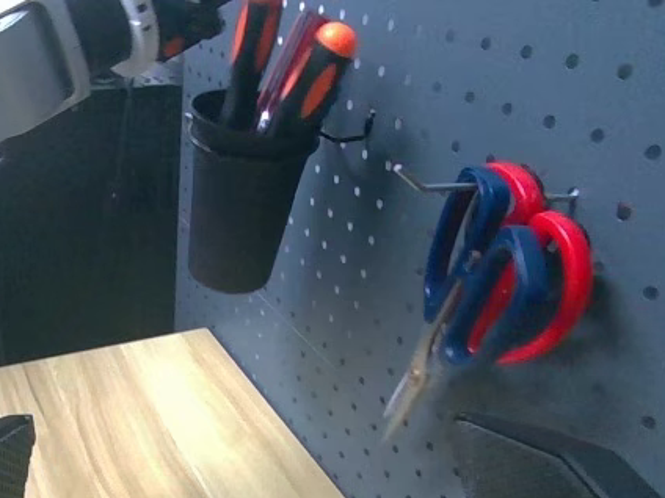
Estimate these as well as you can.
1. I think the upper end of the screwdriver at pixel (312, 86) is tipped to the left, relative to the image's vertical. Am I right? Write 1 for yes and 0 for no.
0
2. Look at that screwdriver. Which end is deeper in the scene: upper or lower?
lower
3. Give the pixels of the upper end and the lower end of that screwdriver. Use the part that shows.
(345, 25) and (281, 143)
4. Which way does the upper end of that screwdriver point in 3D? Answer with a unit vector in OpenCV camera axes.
x=0.50, y=-0.74, z=-0.45
